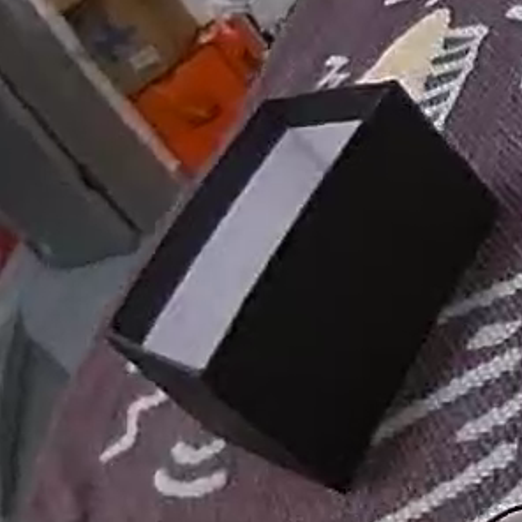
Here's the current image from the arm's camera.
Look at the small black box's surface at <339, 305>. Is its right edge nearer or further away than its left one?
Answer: Further away.
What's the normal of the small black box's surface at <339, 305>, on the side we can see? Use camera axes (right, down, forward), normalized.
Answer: (0.42, 0.05, -0.90)
